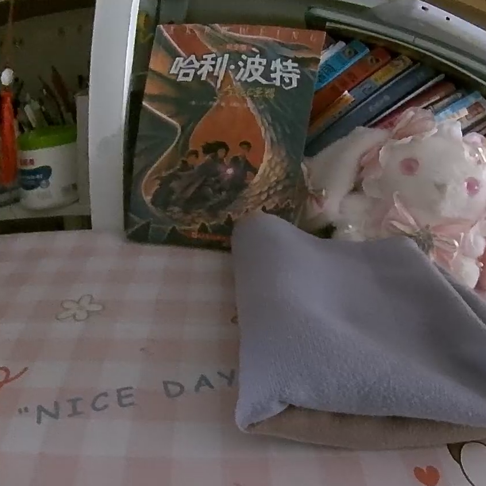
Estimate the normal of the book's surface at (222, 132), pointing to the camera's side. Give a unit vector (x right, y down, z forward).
[-0.20, 0.13, -0.97]
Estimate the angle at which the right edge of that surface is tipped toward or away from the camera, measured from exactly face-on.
14° toward
